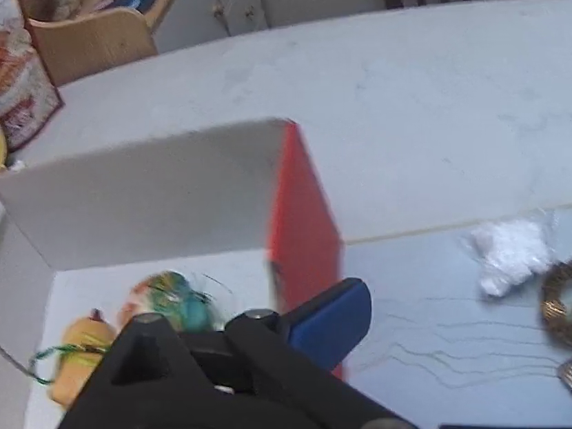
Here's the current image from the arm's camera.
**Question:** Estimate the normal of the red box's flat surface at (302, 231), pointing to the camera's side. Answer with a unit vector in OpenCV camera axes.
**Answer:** [0.94, -0.13, -0.32]

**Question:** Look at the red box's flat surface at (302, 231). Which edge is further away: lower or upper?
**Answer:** upper

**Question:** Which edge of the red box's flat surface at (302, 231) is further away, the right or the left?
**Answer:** right

